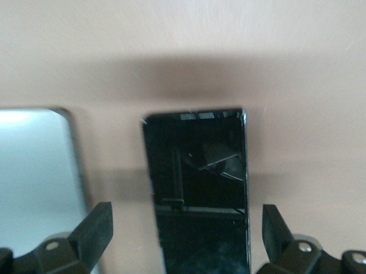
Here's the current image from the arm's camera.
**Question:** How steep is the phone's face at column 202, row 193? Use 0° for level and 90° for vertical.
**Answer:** 1°

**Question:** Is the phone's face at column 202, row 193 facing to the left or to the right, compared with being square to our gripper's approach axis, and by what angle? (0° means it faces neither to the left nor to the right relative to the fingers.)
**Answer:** 3° left

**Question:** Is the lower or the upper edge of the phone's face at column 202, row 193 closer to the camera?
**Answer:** Upper

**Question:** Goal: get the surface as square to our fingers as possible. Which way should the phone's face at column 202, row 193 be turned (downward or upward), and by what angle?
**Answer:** Turn it 9° up

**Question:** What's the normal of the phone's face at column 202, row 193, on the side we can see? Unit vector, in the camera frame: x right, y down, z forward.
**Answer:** (-0.13, 0.35, -0.93)

